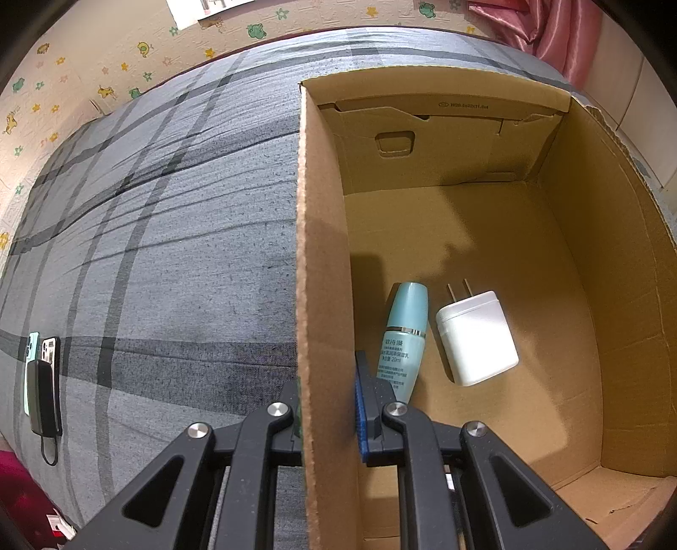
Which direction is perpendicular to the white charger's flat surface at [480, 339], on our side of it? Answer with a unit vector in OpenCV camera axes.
(-0.06, -0.42, -0.91)
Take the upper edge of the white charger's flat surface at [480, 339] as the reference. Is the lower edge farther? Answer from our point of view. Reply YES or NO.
NO
